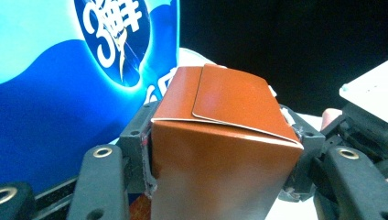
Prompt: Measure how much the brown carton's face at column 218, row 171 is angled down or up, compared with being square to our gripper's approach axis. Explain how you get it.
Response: Normal (right, down, forward): x=-0.06, y=0.49, z=-0.87
Fingers: x=0.00, y=-0.30, z=0.95
Result: down by 12 degrees

